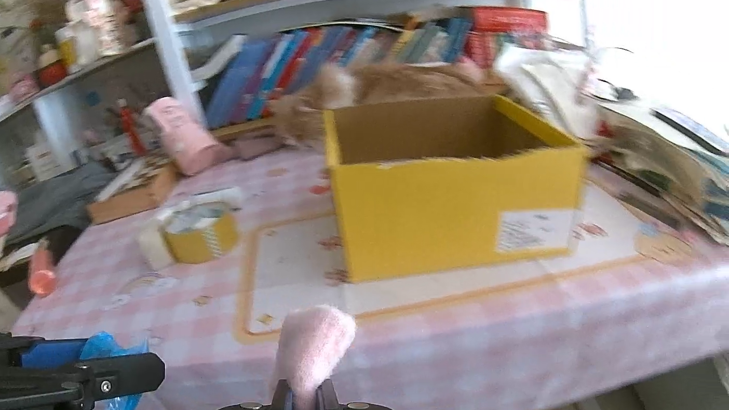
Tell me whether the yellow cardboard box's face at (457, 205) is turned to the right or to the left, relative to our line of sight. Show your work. Normal (right, down, forward): (0.10, 0.46, -0.88)
Result: Right.
